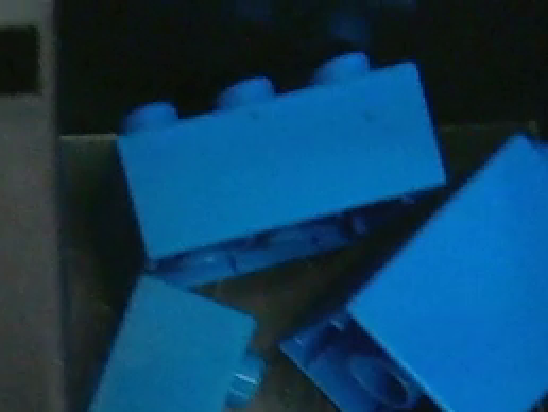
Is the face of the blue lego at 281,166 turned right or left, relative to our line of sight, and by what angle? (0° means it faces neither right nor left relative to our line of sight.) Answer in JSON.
{"direction": "right", "degrees": 19}
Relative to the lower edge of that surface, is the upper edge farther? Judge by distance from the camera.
Yes.
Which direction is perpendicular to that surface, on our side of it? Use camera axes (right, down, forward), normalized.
x=0.31, y=-0.29, z=-0.91
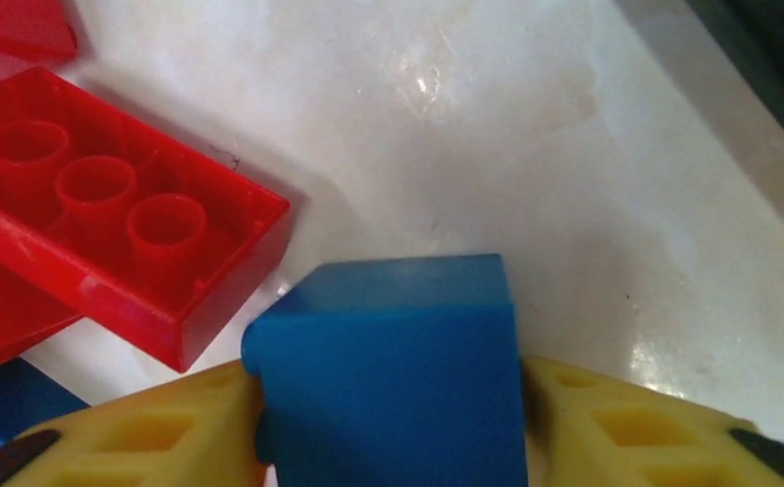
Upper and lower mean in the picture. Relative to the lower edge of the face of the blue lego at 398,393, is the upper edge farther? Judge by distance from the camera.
No.
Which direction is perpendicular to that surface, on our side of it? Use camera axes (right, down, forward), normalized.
x=-0.11, y=0.21, z=-0.97
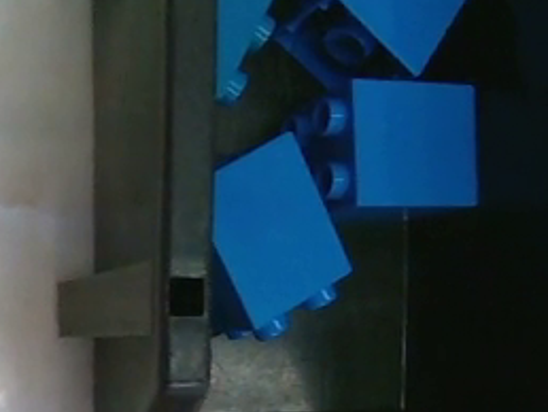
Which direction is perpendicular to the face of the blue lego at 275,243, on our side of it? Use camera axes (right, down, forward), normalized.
x=0.48, y=-0.13, z=-0.87
